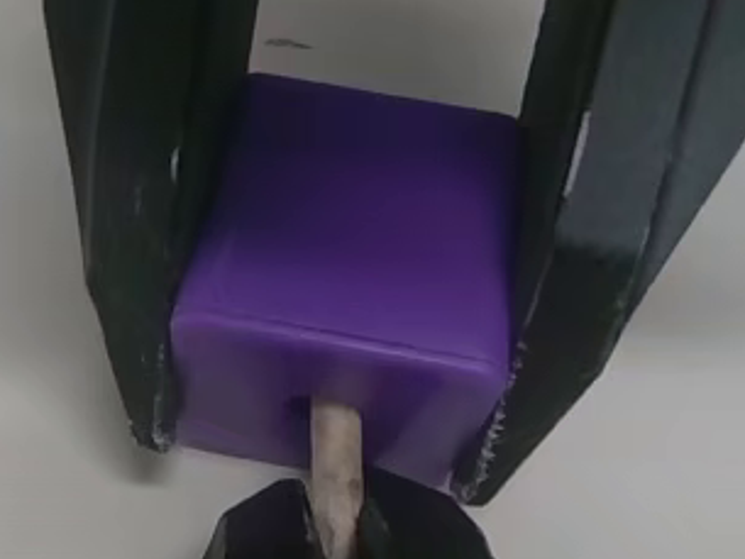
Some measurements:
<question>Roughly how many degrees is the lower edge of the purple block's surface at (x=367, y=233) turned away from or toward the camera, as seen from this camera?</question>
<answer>Toward by 39 deg</answer>
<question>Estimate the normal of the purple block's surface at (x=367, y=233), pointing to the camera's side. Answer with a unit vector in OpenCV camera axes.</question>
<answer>[0.14, -0.59, -0.80]</answer>
